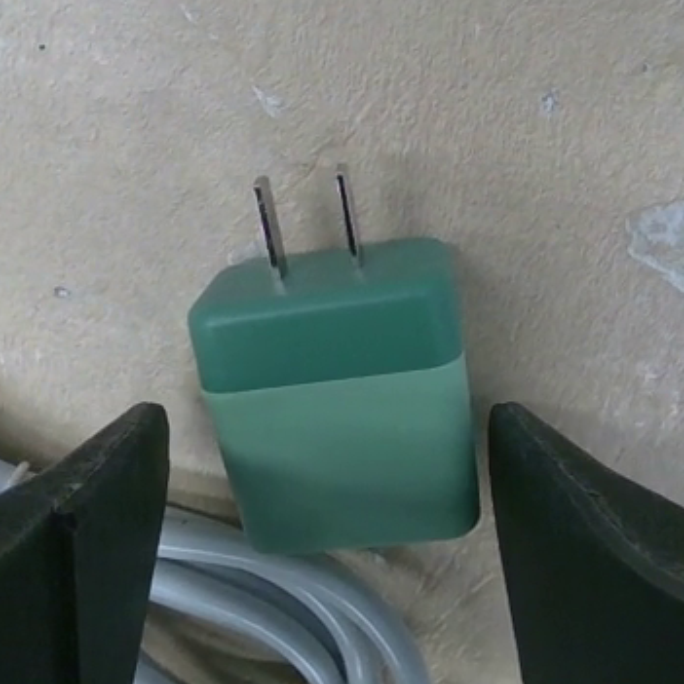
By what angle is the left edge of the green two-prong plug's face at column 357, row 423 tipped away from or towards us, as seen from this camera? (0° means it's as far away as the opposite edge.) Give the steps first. Normal (right, down, forward): (-0.05, 0.41, -0.91)
Result: Away by 2 deg
